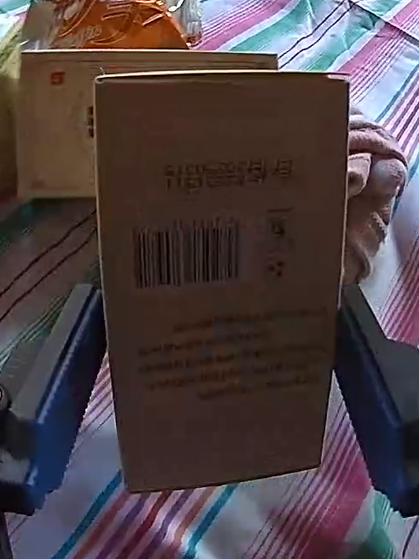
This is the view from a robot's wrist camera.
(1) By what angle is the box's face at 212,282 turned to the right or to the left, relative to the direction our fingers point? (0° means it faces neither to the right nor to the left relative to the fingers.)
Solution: 10 degrees right
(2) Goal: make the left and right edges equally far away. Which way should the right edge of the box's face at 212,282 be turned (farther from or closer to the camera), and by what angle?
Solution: turn it 12 degrees closer to the camera
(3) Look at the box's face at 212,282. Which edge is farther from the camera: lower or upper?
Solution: lower
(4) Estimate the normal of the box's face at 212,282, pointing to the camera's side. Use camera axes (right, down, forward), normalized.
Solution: x=0.18, y=0.37, z=-0.91
